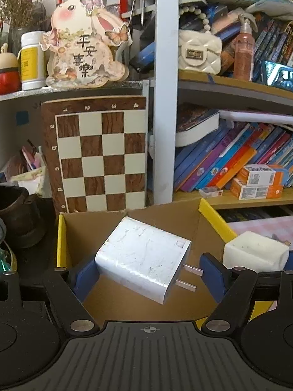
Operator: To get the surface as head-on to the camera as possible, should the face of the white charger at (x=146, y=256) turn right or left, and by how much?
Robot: Turn it right by 4 degrees
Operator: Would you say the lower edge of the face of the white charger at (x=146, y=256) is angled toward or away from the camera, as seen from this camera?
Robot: Toward the camera
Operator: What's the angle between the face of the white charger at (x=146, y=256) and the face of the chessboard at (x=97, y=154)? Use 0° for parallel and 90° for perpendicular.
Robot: 75 degrees
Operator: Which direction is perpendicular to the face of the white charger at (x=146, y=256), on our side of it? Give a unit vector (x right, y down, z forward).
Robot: (-0.05, -0.72, -0.69)
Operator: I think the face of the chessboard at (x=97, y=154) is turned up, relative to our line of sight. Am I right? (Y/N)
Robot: N
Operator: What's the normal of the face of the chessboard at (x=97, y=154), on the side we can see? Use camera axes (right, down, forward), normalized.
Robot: (0.18, 0.46, -0.87)
